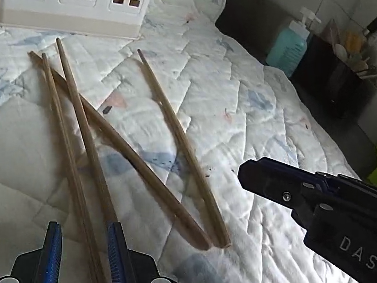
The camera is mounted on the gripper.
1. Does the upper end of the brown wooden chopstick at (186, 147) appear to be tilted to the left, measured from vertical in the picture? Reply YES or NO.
YES
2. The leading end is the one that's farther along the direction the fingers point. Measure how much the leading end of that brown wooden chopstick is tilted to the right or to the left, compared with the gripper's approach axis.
to the left by 8 degrees
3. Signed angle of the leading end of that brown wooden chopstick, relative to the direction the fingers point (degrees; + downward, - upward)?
-34
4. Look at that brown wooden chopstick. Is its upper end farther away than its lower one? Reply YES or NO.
YES
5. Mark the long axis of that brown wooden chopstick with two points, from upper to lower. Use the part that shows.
(135, 51) and (227, 246)
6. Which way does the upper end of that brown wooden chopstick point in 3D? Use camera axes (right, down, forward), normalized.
(-0.36, -0.71, 0.60)
